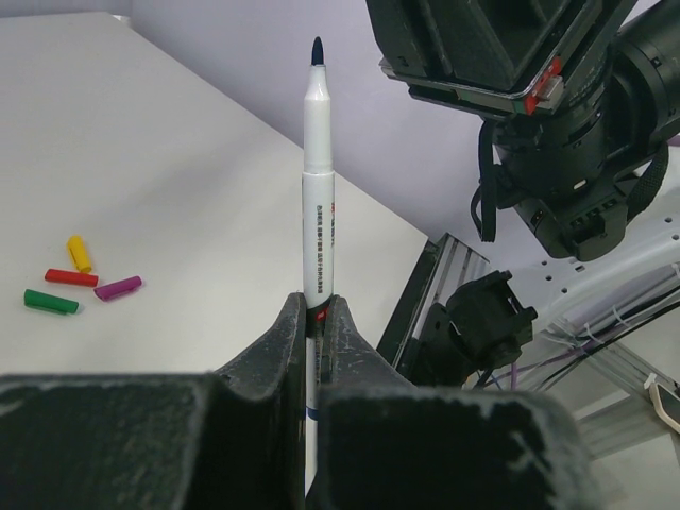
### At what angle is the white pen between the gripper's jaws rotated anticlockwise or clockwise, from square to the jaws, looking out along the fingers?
clockwise by 2 degrees

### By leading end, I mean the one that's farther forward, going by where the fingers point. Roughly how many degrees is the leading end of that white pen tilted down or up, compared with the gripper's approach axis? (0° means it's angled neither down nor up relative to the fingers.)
up by 60 degrees

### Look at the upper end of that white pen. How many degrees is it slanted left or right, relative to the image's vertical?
right by 1 degree

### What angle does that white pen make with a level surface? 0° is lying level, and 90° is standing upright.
56 degrees

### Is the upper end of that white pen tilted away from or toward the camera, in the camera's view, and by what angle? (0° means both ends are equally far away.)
toward by 20 degrees

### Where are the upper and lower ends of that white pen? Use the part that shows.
(319,37) and (315,419)

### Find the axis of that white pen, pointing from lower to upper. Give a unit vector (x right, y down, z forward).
x=0.03, y=-0.94, z=-0.34

